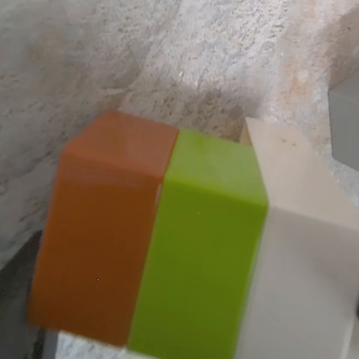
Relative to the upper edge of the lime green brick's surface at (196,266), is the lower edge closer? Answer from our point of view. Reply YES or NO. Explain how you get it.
Normal (right, down, forward): x=-0.02, y=0.33, z=-0.94
Result: NO
